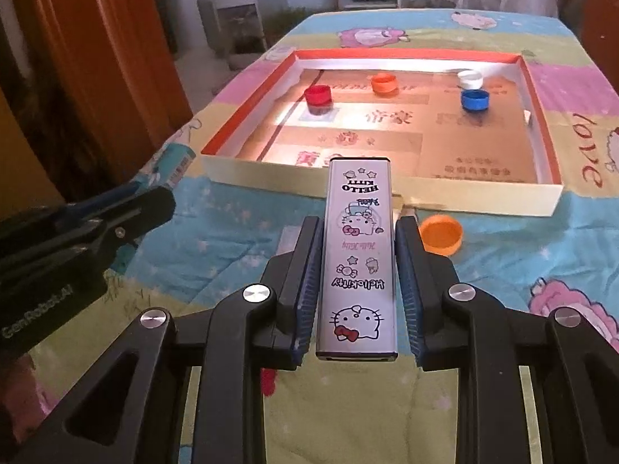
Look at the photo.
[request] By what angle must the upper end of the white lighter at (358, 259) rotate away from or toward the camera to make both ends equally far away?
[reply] Turn it toward the camera by 22 degrees.
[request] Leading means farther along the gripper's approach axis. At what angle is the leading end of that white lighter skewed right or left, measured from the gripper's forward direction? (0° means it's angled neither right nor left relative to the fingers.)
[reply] Right by 2 degrees.
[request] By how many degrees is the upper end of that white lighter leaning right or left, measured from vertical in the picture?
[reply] Right by 2 degrees.
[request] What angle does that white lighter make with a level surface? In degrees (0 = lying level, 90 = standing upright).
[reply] 13 degrees.
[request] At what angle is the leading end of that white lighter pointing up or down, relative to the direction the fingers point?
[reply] Up by 34 degrees.
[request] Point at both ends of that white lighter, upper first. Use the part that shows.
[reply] (362, 156) and (354, 360)
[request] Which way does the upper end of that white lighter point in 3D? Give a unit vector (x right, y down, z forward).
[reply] x=0.11, y=-0.90, z=0.41
